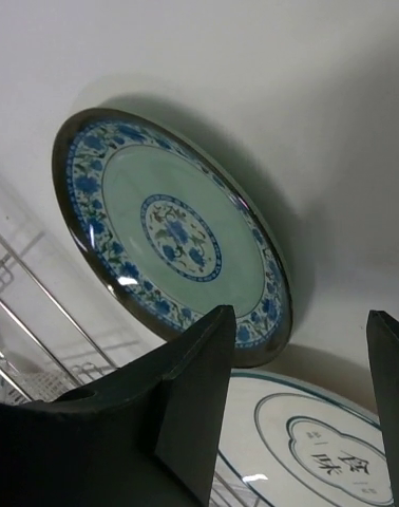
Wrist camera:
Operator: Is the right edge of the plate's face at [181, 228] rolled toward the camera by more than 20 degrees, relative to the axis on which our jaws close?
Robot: Yep.
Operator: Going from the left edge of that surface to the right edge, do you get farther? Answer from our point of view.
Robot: Nope.
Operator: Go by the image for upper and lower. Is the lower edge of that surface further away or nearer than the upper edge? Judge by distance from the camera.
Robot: Further away.
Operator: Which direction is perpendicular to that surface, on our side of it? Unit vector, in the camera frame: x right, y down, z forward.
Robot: (-0.62, 0.55, -0.56)
